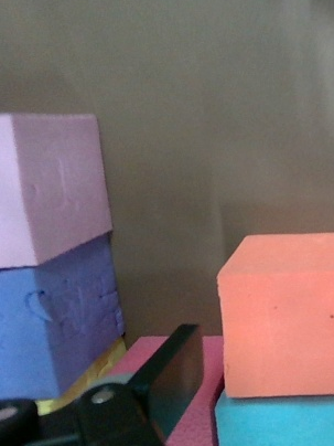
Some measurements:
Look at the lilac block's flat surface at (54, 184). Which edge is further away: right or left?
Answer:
right
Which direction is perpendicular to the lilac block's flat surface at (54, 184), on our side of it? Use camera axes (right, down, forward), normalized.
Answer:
(0.91, -0.02, -0.42)
